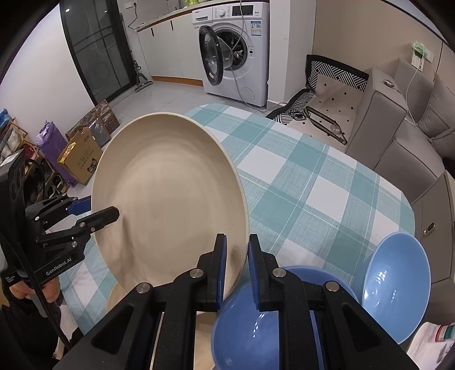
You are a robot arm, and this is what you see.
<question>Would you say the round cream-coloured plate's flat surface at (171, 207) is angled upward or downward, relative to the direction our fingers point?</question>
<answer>up</answer>
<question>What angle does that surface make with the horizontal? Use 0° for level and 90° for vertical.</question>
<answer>32 degrees</answer>
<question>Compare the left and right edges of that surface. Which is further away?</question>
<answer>left</answer>
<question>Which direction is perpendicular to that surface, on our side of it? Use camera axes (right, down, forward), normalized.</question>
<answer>[-0.30, -0.05, -0.95]</answer>
